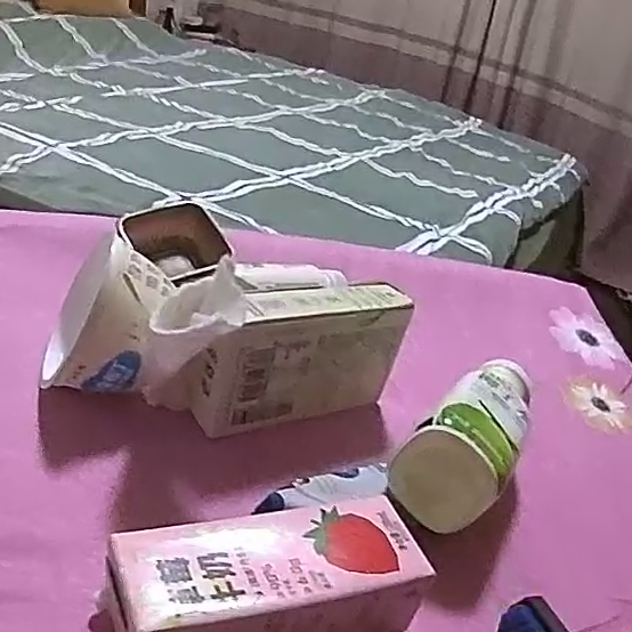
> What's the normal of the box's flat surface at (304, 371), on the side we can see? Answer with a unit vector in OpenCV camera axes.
[0.53, 0.52, -0.67]
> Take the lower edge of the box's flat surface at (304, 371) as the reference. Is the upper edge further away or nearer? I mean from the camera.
nearer
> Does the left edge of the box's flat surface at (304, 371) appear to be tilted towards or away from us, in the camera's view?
towards
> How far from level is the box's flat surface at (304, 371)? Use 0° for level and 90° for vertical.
89 degrees
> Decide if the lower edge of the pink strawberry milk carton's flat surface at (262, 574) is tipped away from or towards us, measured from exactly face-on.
towards
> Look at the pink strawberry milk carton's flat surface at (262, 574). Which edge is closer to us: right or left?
left
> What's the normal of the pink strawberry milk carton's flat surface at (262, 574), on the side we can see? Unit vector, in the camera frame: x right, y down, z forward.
[0.20, -0.86, -0.47]
